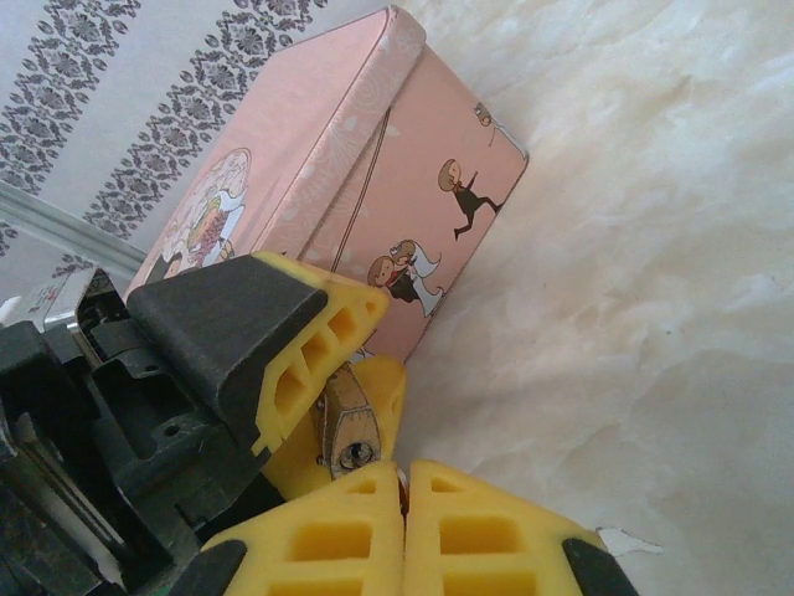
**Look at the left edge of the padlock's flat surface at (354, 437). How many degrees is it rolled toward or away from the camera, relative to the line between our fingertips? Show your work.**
Normal (right, down, forward): [0.78, 0.15, -0.61]
Line between the fingertips: [1.00, 0.00, 0.00]
Result: toward by 51°

